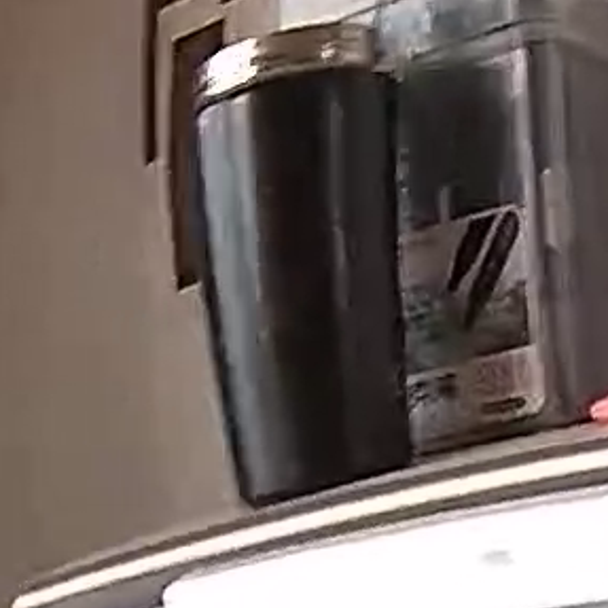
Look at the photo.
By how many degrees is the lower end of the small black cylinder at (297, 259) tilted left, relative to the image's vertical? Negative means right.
-4
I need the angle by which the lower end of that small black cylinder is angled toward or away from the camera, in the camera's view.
Toward the camera by 6°.
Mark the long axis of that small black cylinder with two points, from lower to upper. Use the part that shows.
(324, 489) and (288, 30)
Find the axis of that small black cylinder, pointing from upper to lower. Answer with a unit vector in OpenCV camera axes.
[0.17, 0.98, -0.07]
